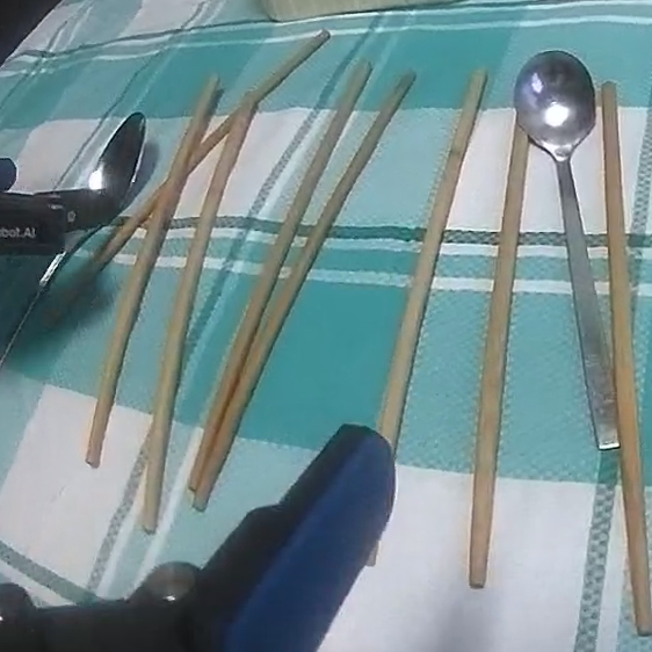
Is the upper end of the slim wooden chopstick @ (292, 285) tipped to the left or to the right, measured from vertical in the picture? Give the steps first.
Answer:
Ends: upper (411, 72); lower (197, 508)
Result: right
